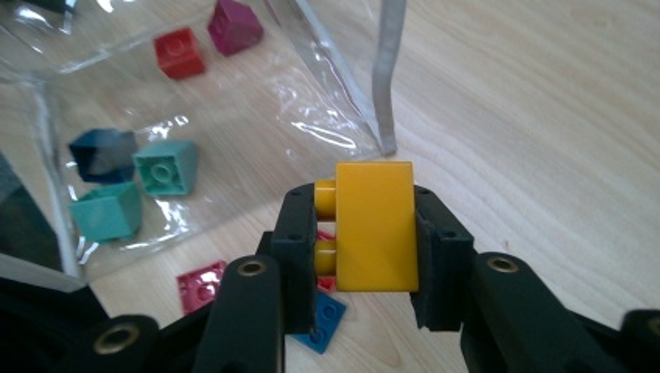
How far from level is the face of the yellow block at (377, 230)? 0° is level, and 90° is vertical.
7 deg
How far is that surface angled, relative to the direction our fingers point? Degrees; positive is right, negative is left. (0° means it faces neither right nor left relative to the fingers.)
-6
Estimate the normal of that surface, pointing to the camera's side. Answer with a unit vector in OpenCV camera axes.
[-0.08, -0.22, -0.97]
